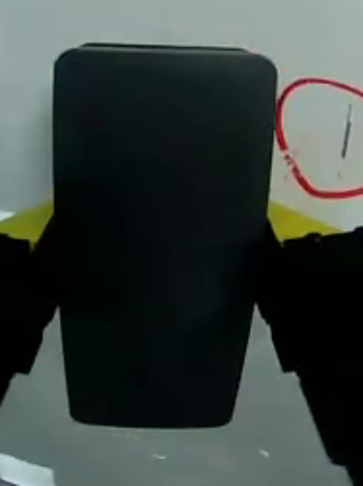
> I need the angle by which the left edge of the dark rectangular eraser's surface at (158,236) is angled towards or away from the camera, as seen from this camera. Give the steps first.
Normal (right, down, forward): x=0.06, y=0.41, z=-0.91
Result: 0 degrees
